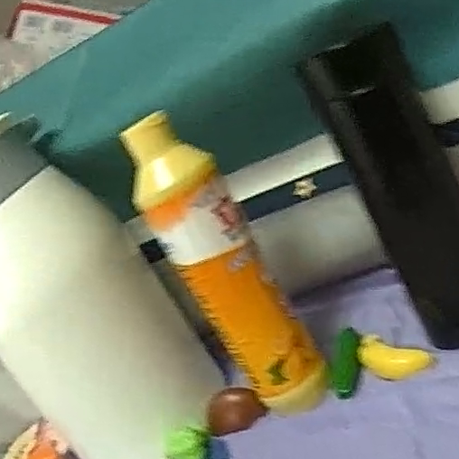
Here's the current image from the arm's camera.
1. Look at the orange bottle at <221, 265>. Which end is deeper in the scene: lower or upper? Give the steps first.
Ends: lower <310, 409>; upper <137, 122>
Axis, upper to lower (right, down, forward): x=0.50, y=0.84, z=0.21
Result: Lower.
